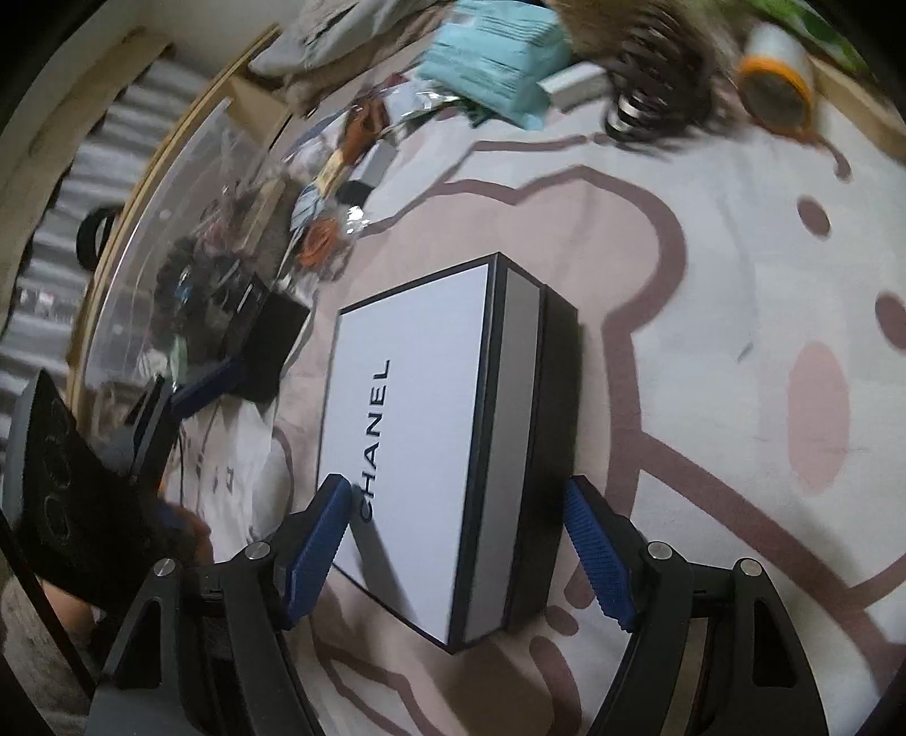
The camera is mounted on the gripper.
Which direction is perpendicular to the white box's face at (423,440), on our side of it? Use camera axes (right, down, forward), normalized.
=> (-0.67, -0.22, -0.71)
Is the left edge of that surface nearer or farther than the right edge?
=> farther
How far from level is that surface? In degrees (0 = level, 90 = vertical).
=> 6°
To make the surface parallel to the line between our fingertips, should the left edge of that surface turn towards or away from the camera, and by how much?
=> turn it towards the camera by 42°
